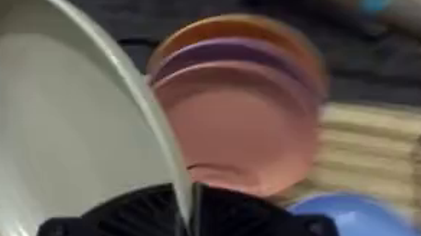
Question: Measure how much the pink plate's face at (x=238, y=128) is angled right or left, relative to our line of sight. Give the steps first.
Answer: Normal (right, down, forward): [-0.12, 0.60, -0.79]
Result: left by 6°

